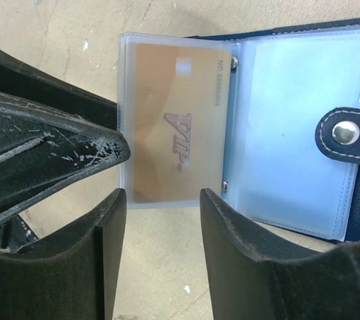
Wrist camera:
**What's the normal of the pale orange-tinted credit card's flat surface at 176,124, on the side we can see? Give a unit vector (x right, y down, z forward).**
x=0.32, y=0.18, z=-0.93

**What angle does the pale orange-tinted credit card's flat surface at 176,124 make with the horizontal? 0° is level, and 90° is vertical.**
58°

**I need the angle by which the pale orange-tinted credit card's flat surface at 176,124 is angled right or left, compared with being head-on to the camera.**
18° right

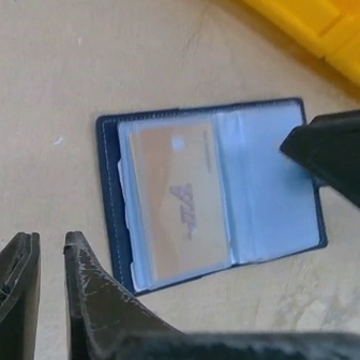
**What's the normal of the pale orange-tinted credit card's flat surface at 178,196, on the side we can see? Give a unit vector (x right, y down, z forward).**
x=0.61, y=-0.04, z=-0.79

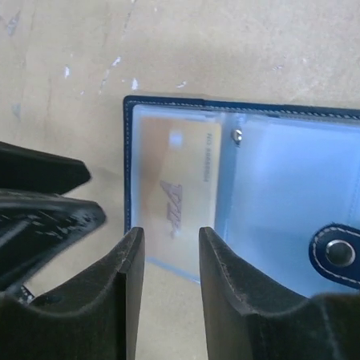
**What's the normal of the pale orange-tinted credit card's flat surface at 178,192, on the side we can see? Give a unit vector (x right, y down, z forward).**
x=-0.62, y=0.17, z=-0.76

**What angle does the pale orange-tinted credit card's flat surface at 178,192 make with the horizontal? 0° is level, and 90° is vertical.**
2°

